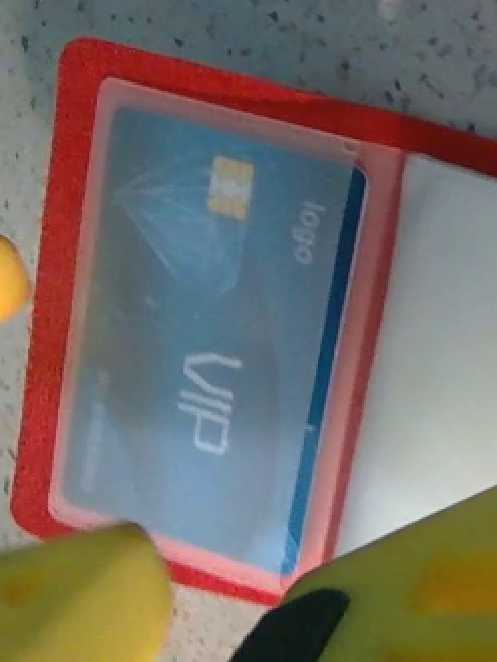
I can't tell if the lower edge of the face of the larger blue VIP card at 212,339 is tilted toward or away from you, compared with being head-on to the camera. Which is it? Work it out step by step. Normal (right, down, forward): [-0.53, 0.26, -0.81]
Result: away from me
